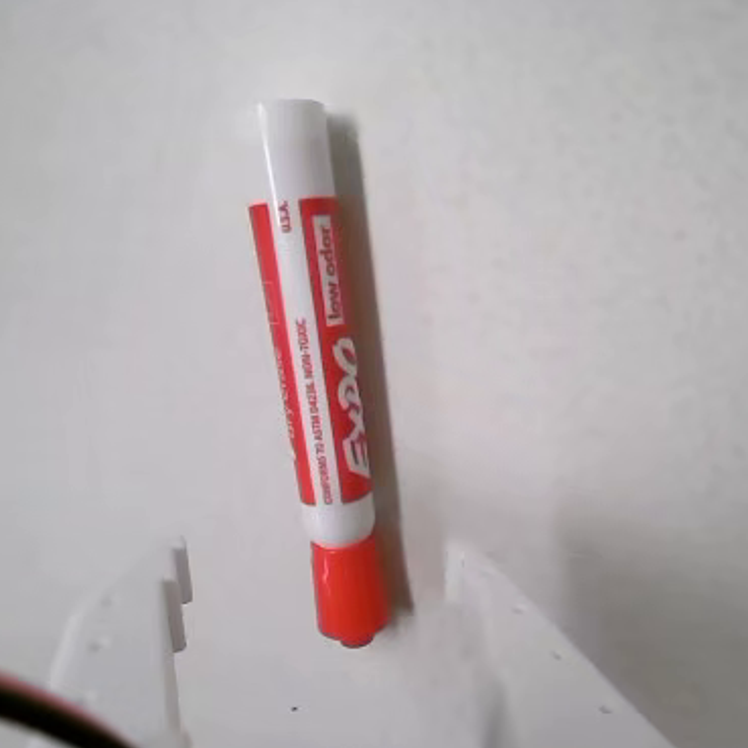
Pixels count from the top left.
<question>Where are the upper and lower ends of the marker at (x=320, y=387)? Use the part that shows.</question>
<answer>(x=279, y=101) and (x=355, y=646)</answer>
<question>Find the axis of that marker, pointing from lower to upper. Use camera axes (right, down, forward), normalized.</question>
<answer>(-0.11, -0.97, -0.22)</answer>
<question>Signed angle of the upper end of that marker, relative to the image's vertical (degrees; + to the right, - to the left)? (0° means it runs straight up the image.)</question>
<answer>-8</answer>
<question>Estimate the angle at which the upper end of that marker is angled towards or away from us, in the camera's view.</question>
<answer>15 degrees towards.</answer>
